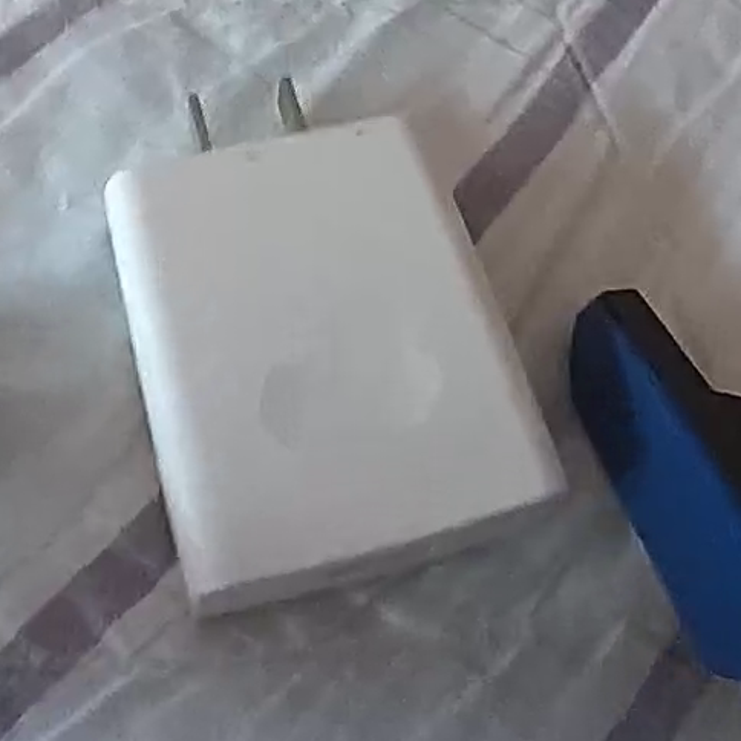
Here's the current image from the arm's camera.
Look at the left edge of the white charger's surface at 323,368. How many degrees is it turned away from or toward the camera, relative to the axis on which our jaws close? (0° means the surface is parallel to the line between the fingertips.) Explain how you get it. Normal (right, down, forward): [0.12, -0.35, -0.93]
Line between the fingertips: [0.99, -0.02, 0.15]
Result: away by 1 deg
